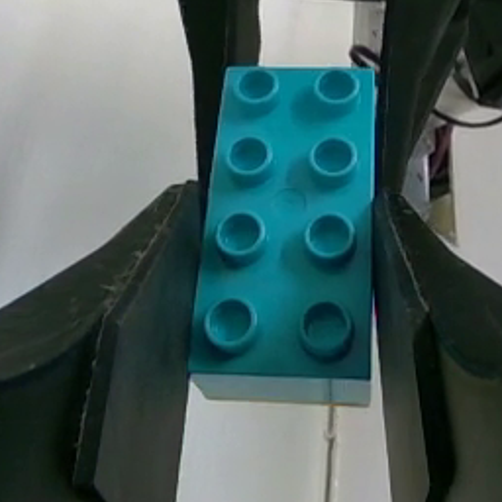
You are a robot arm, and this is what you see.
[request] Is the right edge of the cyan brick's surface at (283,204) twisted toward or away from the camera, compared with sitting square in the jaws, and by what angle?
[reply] 2 deg toward the camera
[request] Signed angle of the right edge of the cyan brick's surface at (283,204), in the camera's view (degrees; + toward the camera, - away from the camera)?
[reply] 5
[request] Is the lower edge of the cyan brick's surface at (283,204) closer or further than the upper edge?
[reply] closer
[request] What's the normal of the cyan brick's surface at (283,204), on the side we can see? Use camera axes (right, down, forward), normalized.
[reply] [-0.11, -0.36, -0.93]
